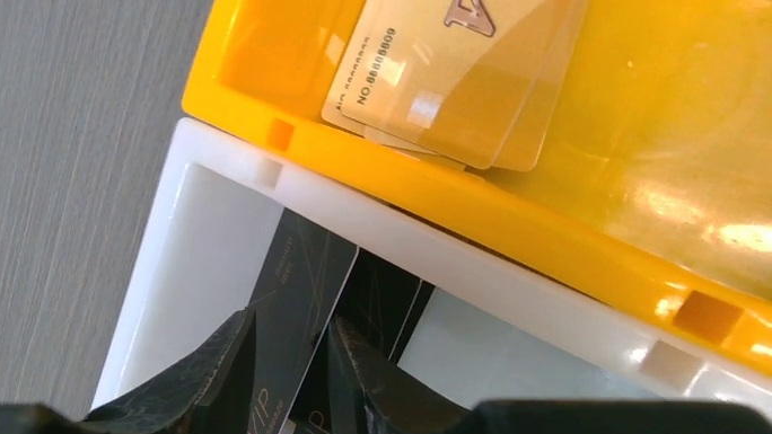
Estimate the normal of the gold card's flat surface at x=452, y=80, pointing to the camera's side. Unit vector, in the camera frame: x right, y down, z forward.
x=-0.32, y=-0.05, z=-0.95
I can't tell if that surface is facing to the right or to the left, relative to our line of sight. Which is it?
to the left
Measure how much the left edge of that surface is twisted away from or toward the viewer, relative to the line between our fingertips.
29° away from the viewer
